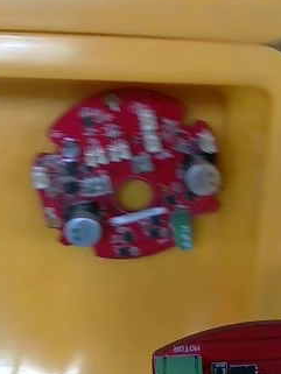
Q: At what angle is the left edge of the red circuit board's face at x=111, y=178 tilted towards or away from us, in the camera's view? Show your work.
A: Normal (right, down, forward): (0.12, 0.41, -0.90)
Result: Towards by 4°.
